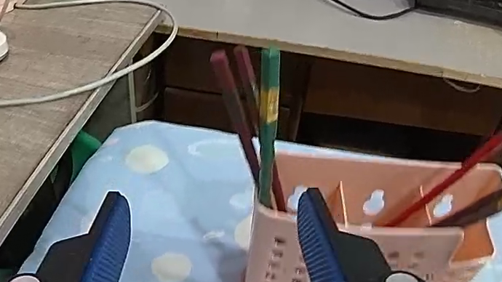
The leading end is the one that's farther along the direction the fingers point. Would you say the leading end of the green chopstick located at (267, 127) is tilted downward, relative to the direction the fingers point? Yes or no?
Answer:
Yes
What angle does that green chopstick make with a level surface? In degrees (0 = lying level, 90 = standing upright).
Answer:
85°
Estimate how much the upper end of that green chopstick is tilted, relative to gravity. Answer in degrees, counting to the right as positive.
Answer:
-4
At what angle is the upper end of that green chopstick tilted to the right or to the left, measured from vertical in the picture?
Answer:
2° right
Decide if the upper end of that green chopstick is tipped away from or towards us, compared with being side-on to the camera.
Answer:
Towards
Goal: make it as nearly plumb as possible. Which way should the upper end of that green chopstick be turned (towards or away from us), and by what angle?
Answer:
Turn it 3° away from us
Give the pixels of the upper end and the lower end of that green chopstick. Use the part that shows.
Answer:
(270, 48) and (264, 207)
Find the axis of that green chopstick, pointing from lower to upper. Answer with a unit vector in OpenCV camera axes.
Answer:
x=0.00, y=-0.74, z=-0.68
